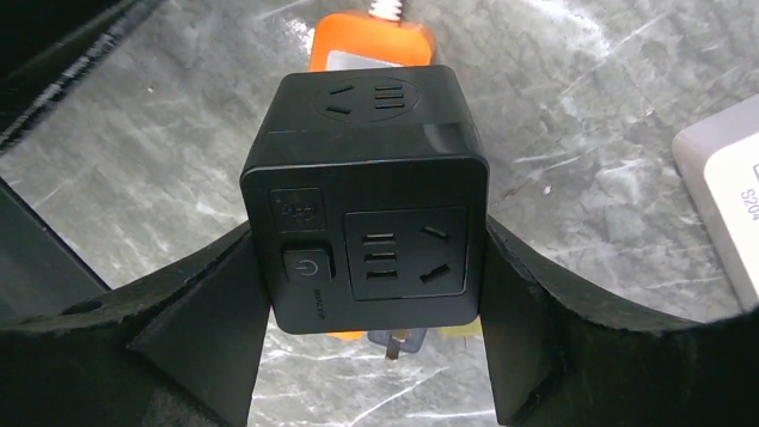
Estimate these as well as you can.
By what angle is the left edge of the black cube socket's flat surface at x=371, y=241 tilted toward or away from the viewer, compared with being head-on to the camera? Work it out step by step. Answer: Normal (right, down, forward): x=-0.01, y=0.58, z=-0.81
Result: Away by 1°.
